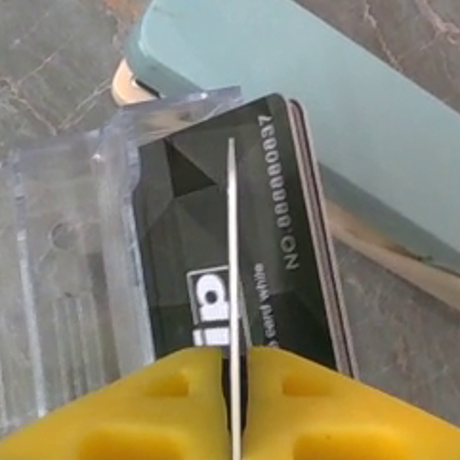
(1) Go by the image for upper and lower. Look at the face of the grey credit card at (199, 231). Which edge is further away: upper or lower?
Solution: The lower edge
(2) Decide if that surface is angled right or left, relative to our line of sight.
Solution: Left
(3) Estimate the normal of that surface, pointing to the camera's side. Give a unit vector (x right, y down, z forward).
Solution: (-0.67, 0.14, -0.73)
